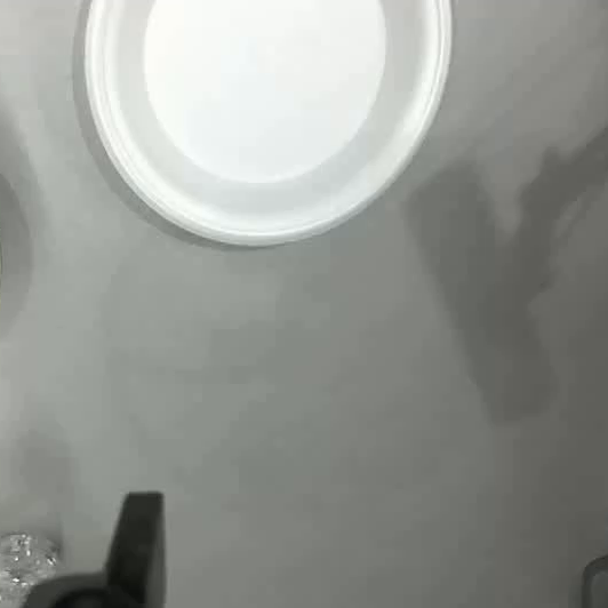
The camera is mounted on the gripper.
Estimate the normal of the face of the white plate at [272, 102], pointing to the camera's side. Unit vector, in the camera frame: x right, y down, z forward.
[0.28, 0.40, -0.87]
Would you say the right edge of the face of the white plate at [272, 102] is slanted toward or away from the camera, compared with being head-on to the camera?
away
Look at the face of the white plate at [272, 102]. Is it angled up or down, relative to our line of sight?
down
